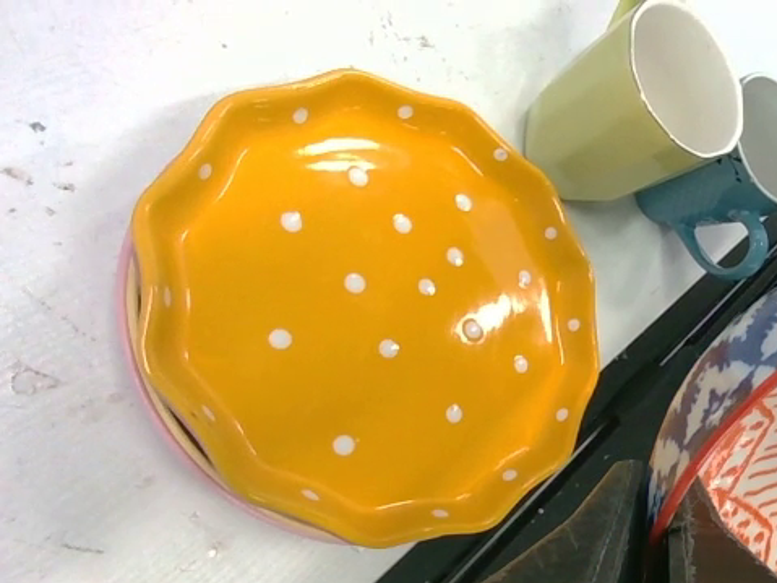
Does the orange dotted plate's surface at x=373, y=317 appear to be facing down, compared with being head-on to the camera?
no

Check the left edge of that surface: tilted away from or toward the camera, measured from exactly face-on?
toward the camera

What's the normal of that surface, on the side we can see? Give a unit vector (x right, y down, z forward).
x=0.42, y=-0.20, z=-0.89

